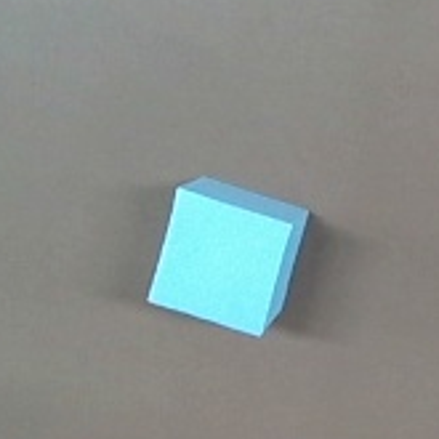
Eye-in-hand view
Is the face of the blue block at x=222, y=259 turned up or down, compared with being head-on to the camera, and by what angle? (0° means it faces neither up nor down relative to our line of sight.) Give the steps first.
Normal (right, down, forward): (-0.19, 0.10, -0.98)
Result: Down by 8°
